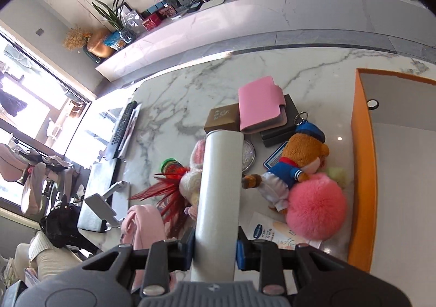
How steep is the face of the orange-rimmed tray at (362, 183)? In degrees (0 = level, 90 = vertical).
89 degrees.
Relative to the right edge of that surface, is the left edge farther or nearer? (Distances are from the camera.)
Farther.
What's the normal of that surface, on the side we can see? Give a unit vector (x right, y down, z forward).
[-0.87, 0.00, 0.48]
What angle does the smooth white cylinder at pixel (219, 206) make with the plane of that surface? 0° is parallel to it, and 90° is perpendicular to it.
8 degrees.
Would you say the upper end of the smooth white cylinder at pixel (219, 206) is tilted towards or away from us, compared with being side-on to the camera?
Away.
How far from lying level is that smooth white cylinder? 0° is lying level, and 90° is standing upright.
5 degrees.
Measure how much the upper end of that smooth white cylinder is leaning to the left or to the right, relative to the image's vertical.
4 degrees right.
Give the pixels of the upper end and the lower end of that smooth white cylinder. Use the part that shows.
(224, 129) and (213, 283)
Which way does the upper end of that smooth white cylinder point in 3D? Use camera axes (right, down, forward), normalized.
[0.07, -0.91, 0.42]
